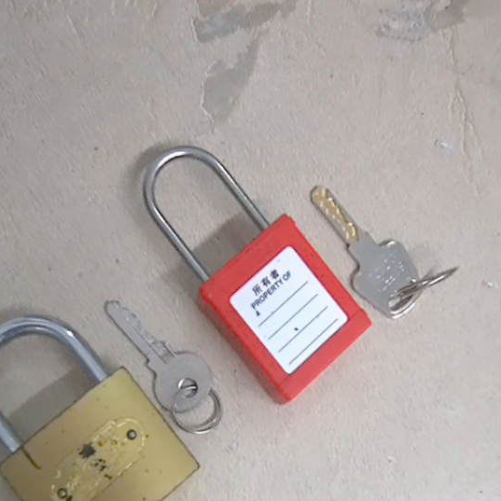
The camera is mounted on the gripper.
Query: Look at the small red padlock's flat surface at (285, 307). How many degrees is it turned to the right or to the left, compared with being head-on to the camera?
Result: Right by 9 degrees
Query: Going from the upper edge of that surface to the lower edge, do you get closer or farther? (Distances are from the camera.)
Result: Closer
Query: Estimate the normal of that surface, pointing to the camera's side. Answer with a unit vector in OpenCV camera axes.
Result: [0.11, -0.29, -0.95]
